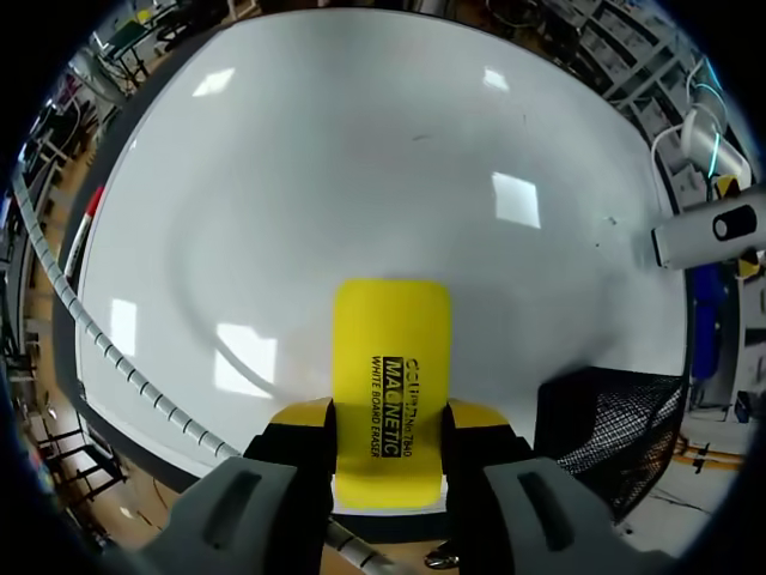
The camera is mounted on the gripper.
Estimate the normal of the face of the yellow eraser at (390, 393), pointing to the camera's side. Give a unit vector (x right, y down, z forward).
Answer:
(-0.01, -0.19, -0.98)
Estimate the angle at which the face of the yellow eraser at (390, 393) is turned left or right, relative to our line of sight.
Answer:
right by 1 degree
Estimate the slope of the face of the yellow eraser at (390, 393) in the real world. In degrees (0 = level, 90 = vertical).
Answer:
6 degrees
